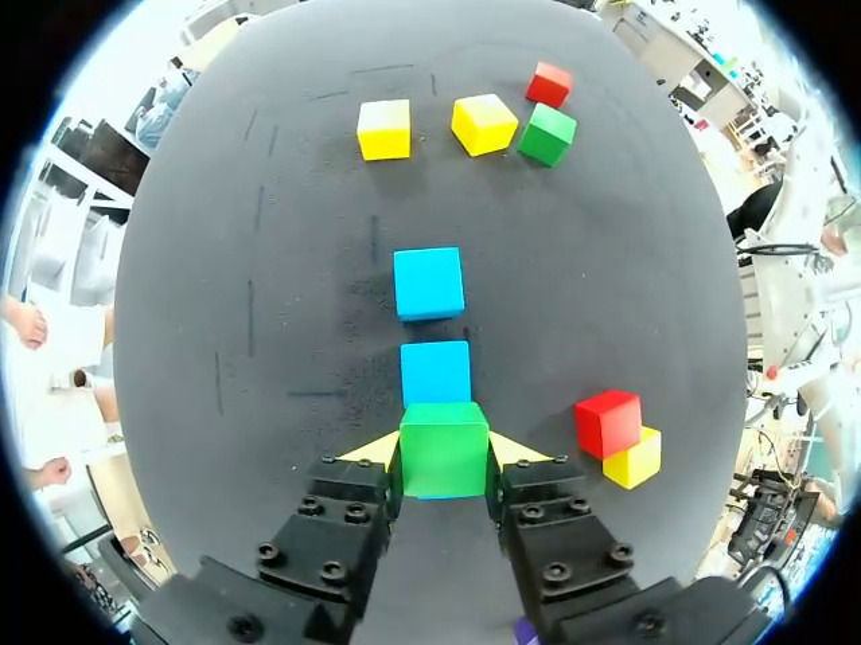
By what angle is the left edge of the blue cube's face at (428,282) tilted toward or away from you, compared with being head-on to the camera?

0°

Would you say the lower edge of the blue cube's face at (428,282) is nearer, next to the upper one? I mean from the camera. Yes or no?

yes

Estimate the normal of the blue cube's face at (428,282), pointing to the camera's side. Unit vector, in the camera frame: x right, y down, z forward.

x=0.00, y=-0.09, z=-1.00

